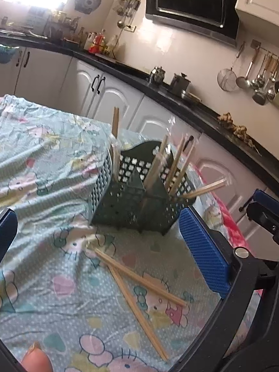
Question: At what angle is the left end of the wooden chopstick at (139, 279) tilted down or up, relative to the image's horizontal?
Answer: Up by 31 degrees.

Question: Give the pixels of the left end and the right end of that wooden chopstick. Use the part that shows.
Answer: (93, 249) and (186, 305)

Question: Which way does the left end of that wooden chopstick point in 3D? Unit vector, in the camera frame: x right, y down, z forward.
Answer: x=-0.83, y=-0.55, z=0.01

